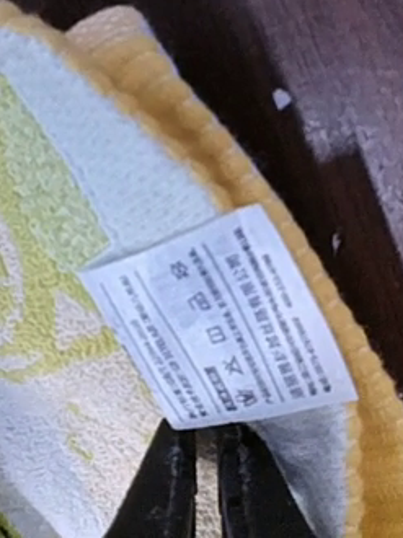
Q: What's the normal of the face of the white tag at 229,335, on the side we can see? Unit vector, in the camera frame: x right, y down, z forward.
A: (-0.43, 0.37, -0.82)
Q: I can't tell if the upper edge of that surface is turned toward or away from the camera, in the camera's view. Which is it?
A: Toward
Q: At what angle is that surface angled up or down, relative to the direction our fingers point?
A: Up by 13 degrees
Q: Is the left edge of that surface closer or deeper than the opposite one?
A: Deeper
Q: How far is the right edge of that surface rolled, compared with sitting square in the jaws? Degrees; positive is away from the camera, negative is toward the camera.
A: -25
